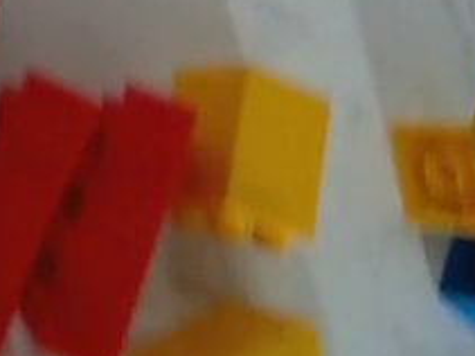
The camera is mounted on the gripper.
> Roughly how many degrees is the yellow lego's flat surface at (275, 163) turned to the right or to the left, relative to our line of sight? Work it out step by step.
Normal (right, down, forward): [0.64, 0.02, -0.77]
Result: 42 degrees to the right
